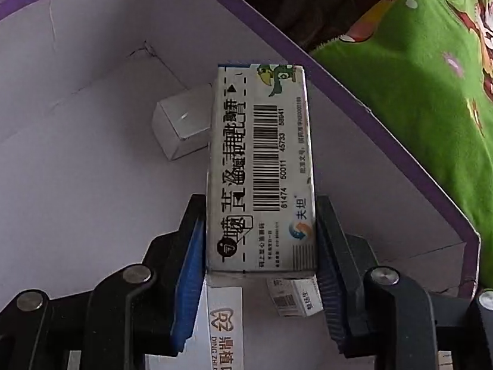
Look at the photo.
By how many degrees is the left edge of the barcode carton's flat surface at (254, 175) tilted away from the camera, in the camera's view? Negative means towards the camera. -5
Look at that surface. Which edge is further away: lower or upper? The upper edge.
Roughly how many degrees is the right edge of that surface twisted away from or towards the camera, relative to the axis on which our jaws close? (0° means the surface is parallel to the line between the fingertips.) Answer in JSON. {"direction": "away", "degrees": 4}
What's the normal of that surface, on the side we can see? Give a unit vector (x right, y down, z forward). [0.06, -0.31, -0.95]
